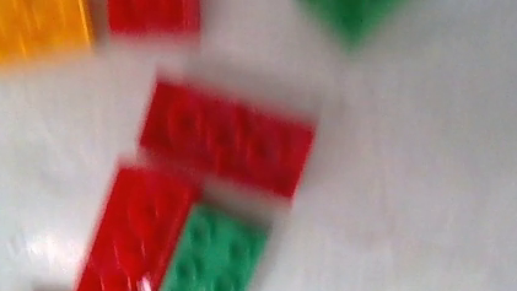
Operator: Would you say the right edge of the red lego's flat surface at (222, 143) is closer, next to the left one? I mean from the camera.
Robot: yes
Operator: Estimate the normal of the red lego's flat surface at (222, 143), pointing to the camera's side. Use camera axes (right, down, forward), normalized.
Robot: x=-0.21, y=0.10, z=-0.97
